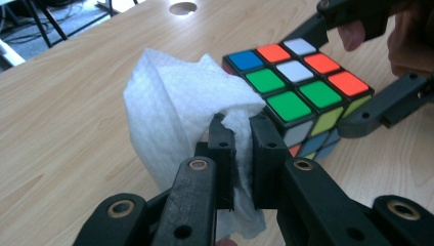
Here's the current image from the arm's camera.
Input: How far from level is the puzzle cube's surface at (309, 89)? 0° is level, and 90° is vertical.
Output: 1 degree.
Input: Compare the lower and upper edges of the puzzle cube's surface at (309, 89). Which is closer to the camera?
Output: The lower edge.
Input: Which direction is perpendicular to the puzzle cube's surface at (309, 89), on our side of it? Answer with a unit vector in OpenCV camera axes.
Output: (-0.02, -0.62, -0.79)
